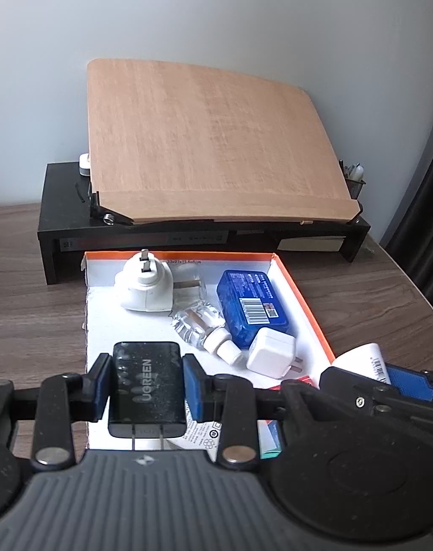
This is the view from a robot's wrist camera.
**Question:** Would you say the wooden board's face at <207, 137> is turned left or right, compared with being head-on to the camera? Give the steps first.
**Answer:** Normal (right, down, forward): (0.39, -0.22, -0.90)
Result: right

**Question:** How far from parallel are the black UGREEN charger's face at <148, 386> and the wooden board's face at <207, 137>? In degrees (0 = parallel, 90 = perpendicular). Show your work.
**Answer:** Normal (right, down, forward): (0.15, -0.69, -0.71)
Other normal: (0.39, -0.22, -0.90)
Result: 32°

